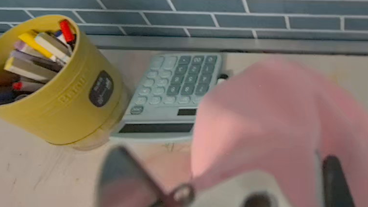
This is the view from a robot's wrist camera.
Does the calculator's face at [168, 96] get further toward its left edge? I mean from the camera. yes
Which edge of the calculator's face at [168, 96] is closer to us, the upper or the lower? the lower edge
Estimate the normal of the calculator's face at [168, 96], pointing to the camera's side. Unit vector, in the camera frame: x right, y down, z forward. [-0.32, -0.52, -0.79]
